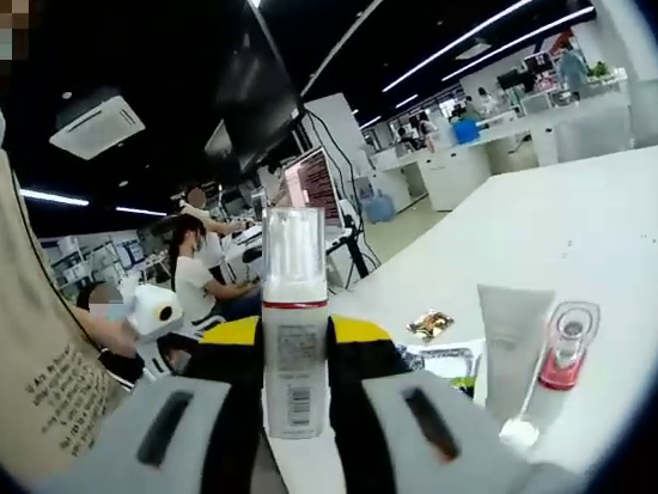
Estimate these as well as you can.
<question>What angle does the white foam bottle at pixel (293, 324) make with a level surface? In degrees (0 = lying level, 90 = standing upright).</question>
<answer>65°.</answer>
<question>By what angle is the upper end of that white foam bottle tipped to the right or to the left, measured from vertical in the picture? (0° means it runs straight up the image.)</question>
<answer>2° left.</answer>
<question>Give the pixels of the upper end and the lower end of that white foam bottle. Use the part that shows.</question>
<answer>(290, 208) and (297, 438)</answer>
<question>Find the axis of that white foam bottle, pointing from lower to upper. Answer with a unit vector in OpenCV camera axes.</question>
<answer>(-0.02, -1.00, -0.06)</answer>
